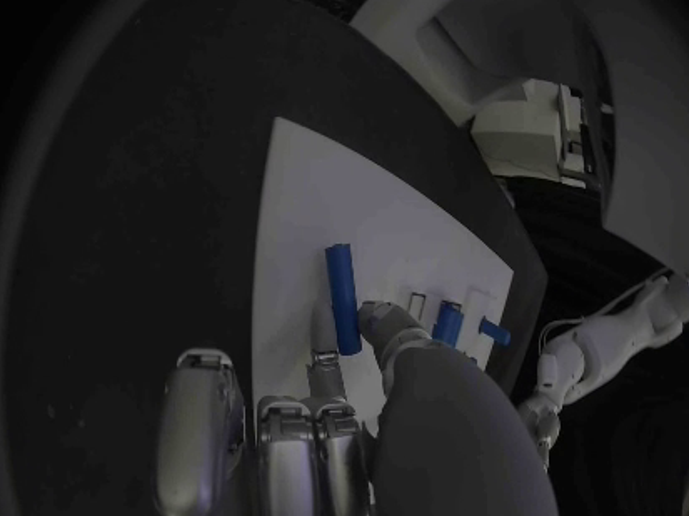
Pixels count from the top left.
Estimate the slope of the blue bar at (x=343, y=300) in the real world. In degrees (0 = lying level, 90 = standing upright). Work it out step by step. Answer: Ends: upper (x=337, y=244); lower (x=350, y=355)
Axis, lower to upper (right, down, forward): [-0.13, -0.99, 0.01]
Up: [0.50, 0.12, -0.86]
Result: 11 deg.
